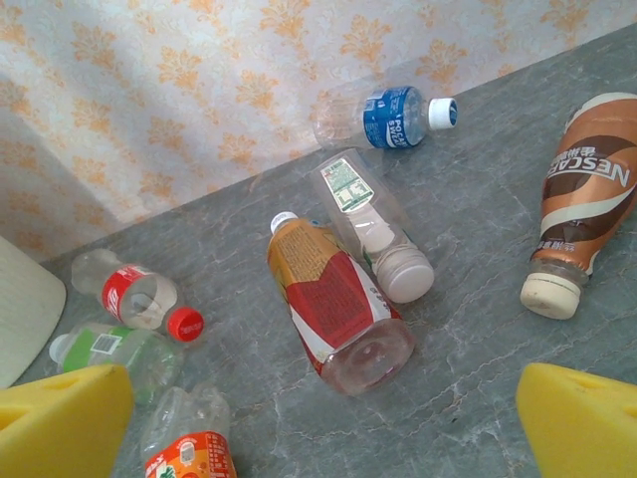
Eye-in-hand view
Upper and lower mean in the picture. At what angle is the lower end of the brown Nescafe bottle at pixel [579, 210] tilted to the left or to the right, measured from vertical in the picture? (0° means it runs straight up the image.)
17° to the left.
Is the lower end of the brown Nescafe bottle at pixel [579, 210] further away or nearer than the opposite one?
Nearer.
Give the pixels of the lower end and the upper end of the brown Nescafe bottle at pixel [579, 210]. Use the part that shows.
[546, 316] and [615, 92]
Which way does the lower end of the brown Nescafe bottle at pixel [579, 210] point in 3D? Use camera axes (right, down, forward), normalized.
[-0.38, 0.91, -0.15]
